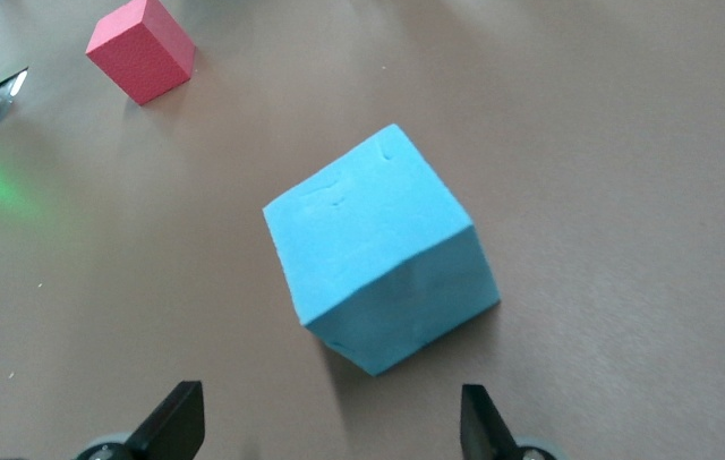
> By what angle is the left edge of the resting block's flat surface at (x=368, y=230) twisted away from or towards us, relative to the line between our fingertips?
away by 23°
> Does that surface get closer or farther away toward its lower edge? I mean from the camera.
closer
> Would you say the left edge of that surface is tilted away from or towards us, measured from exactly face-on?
away
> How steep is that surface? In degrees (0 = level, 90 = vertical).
1°
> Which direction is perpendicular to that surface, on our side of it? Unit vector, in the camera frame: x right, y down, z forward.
[-0.39, -0.52, -0.76]
